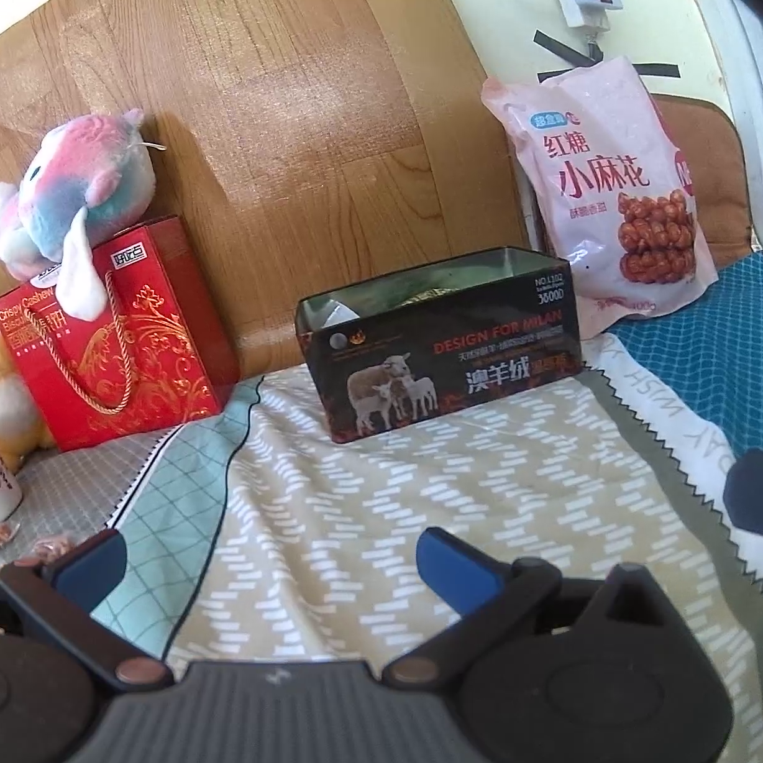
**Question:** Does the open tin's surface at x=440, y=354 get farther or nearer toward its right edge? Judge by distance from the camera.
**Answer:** Farther

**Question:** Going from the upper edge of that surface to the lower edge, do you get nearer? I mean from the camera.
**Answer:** No

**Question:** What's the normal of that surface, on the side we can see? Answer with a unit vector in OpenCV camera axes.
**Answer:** (0.16, 0.35, -0.92)

